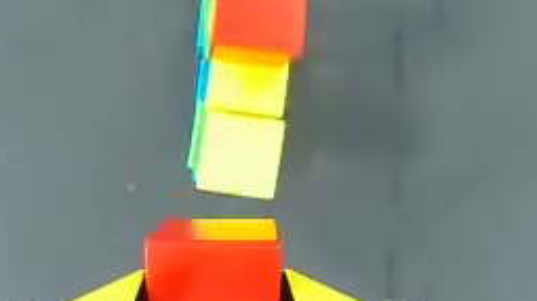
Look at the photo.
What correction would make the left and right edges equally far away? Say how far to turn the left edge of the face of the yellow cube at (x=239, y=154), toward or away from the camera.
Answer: turn it away from the camera by 4 degrees
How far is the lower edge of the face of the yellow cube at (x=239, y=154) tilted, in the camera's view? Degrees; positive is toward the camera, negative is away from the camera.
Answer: -5
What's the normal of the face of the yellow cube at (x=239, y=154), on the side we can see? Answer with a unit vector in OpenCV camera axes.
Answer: [0.13, 0.08, -0.99]
